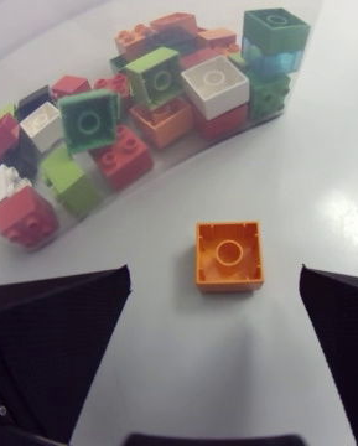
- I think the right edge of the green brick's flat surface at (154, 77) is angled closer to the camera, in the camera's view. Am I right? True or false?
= false
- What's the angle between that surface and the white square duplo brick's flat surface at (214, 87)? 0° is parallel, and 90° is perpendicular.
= 2 degrees
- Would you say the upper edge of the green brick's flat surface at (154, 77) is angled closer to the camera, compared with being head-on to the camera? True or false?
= true
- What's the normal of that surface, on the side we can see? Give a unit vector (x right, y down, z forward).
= x=0.50, y=0.80, z=-0.34
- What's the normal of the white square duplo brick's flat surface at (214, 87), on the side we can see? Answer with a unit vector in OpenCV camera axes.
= x=0.50, y=0.78, z=-0.38
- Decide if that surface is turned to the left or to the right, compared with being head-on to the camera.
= to the right
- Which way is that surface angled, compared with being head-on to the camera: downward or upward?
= downward
